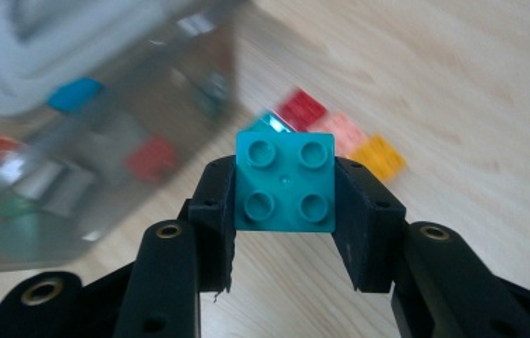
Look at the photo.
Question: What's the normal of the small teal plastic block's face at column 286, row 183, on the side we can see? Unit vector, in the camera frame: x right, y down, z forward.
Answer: x=0.03, y=-0.07, z=-1.00

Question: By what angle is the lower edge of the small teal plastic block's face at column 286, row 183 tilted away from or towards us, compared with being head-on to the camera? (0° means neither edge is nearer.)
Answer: Towards by 1°

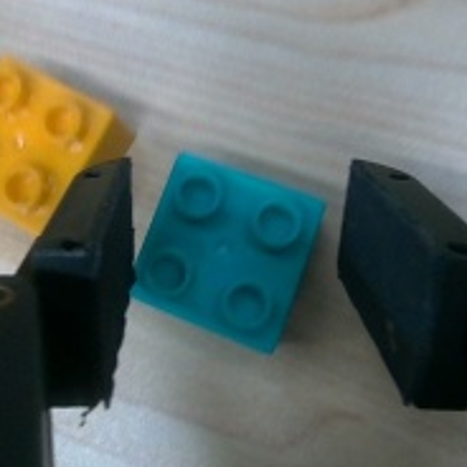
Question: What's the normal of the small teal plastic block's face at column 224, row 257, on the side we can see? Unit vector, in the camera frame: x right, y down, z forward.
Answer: x=-0.02, y=-0.03, z=-1.00

